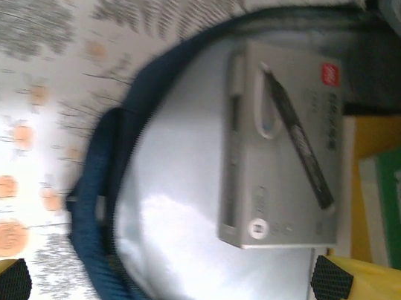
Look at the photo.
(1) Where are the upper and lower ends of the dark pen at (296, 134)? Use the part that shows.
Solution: (264, 63) and (330, 208)
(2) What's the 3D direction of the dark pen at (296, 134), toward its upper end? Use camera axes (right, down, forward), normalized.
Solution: x=-0.43, y=-0.90, z=-0.06
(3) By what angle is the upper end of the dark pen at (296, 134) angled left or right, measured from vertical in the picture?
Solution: 25 degrees left
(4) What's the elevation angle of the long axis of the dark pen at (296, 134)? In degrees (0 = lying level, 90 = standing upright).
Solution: 0 degrees
